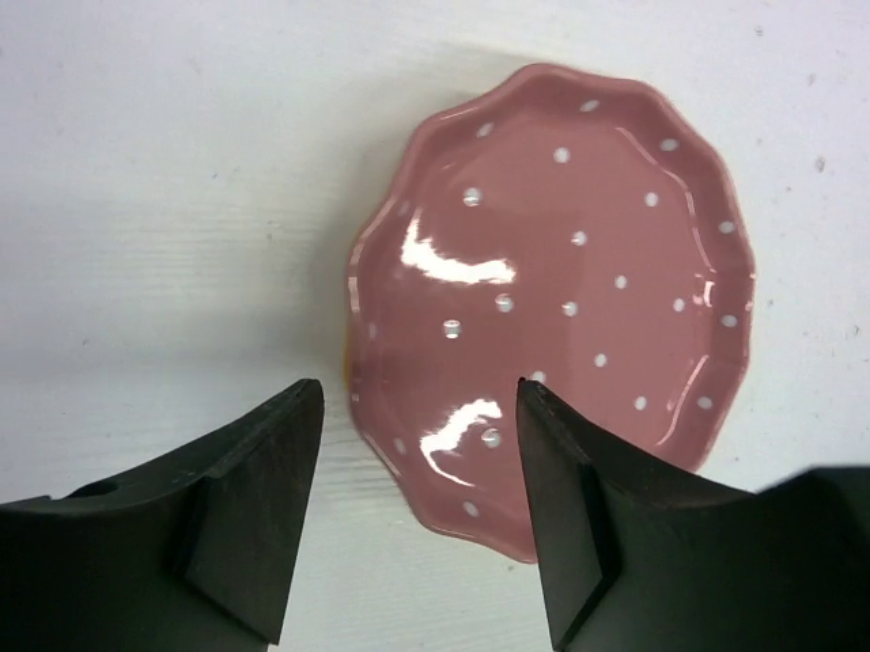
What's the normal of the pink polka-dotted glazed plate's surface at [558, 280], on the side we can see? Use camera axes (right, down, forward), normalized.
(0.38, 0.14, -0.92)
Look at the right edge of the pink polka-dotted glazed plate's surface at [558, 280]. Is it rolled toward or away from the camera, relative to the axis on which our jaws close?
Away from the camera
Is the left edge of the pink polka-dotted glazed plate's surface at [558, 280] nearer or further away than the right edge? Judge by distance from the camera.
Nearer
